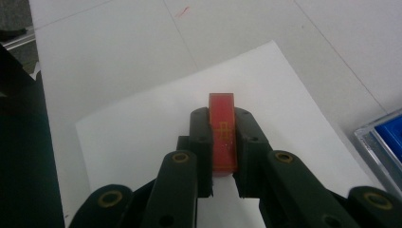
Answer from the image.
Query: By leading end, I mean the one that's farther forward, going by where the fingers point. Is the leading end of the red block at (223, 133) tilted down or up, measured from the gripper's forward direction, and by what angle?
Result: 51° up
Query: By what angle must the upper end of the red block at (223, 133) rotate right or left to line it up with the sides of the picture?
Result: Turn it 5° right
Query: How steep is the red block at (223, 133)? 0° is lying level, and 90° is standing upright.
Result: 1°
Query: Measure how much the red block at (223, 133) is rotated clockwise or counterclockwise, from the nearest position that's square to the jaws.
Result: 3° counterclockwise
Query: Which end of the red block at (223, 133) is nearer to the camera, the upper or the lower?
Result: Lower
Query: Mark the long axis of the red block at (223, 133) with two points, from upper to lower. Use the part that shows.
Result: (219, 93) and (226, 175)
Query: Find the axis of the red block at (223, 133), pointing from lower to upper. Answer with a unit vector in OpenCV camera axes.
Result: x=-0.04, y=-0.93, z=0.36
